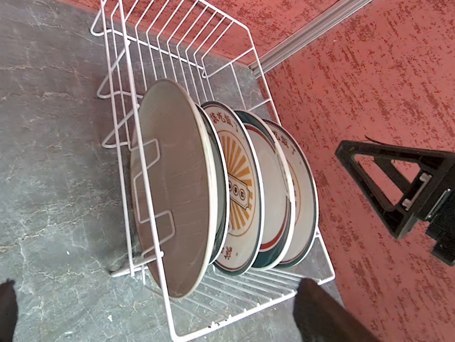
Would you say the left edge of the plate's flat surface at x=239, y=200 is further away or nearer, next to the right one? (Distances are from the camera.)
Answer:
further away
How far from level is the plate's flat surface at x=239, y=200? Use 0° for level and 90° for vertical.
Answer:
73°
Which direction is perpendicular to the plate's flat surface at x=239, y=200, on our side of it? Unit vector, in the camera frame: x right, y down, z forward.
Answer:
(-0.80, 0.04, -0.60)
